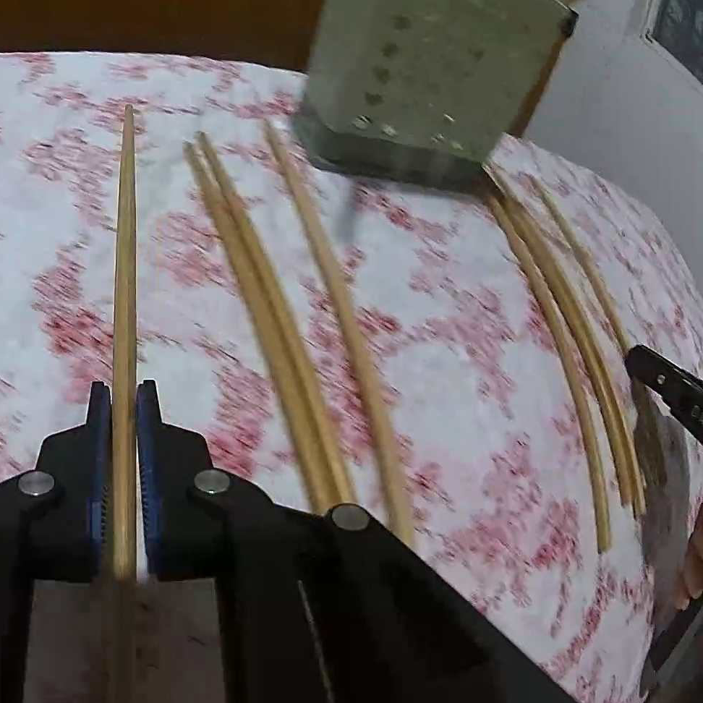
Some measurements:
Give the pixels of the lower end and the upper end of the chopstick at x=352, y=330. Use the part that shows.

x=404, y=547 and x=264, y=122

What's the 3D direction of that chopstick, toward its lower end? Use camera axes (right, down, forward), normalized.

x=0.29, y=0.86, z=-0.41

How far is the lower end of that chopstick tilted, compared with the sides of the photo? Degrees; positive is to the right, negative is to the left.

18

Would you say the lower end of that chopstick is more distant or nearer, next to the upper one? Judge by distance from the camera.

nearer

